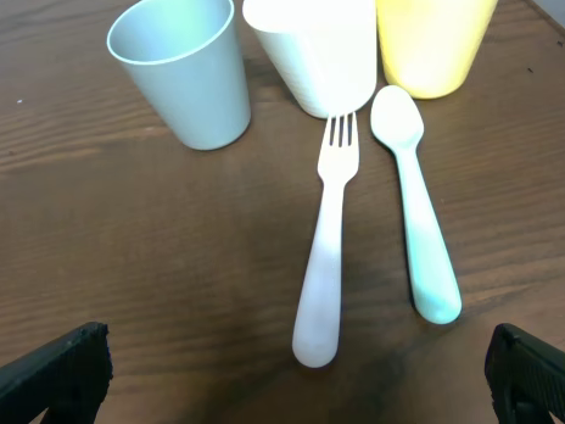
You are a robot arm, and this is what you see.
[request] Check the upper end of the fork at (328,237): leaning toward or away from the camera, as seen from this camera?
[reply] Away from the camera.
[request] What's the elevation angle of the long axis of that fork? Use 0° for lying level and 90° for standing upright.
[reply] 3°.
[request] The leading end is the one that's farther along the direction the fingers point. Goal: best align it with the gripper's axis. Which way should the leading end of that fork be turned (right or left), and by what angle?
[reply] Turn it left by 11°.
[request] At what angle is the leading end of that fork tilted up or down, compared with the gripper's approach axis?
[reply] Up by 28°.
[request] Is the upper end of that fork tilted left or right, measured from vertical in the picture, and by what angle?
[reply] Right by 8°.
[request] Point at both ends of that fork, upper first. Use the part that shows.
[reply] (346,111) and (309,367)
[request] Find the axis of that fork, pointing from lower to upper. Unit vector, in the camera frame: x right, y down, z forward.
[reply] [0.19, -0.81, 0.56]
